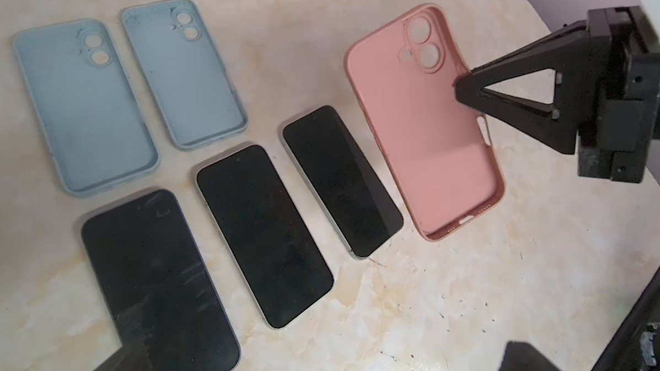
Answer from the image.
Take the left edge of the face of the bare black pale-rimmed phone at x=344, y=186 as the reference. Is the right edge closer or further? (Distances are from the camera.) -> further
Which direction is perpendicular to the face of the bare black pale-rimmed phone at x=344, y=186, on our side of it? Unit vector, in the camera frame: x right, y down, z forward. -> (0.36, -0.30, -0.89)
